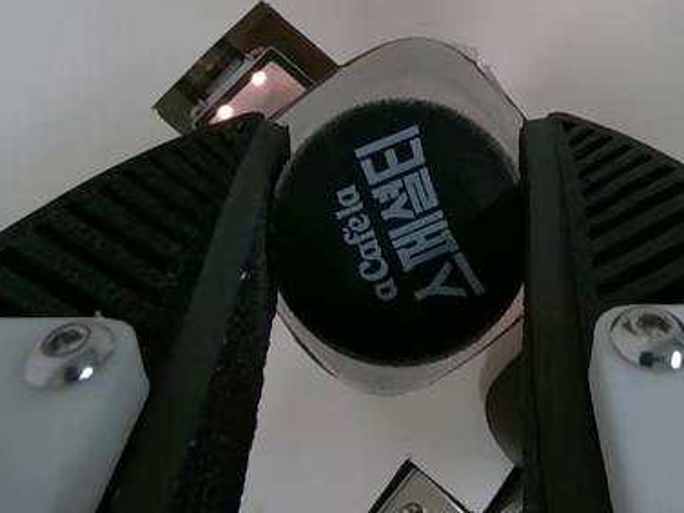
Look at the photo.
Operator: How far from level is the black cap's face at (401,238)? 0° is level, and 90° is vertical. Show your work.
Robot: Normal (right, down, forward): [-0.08, 0.30, -0.95]
Up: [-0.01, 0.02, -1.00]
Result: 17°
